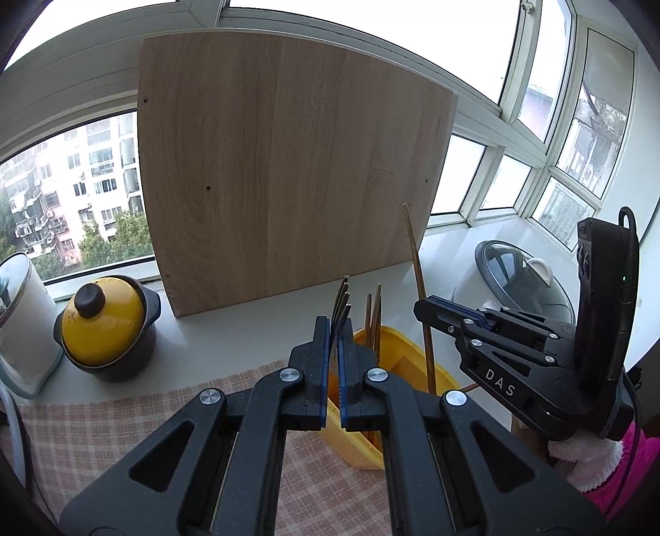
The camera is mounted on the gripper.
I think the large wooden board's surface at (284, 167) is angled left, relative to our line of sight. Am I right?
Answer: Nope.
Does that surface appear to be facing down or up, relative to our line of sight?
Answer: Down.
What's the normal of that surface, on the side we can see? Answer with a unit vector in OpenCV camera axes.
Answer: [0.49, 0.55, -0.67]
